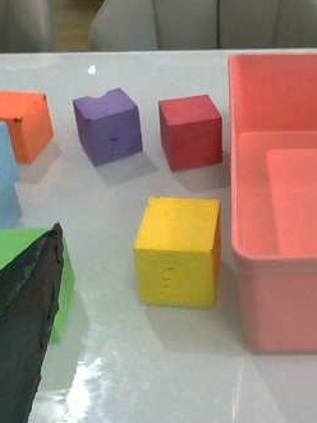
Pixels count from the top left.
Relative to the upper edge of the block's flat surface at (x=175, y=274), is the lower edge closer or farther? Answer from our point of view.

Farther.

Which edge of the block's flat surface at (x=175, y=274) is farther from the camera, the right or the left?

Left.

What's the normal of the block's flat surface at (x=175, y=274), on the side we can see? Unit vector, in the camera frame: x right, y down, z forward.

x=-0.19, y=0.64, z=-0.74

